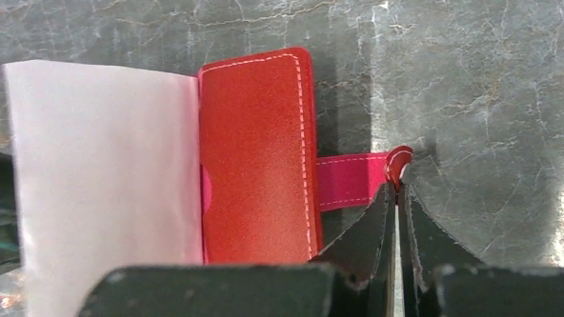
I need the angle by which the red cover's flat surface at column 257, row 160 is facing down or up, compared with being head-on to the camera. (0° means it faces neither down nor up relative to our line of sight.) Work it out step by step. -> Normal (right, down, forward): [-0.64, 0.04, -0.77]
Result: 3° down
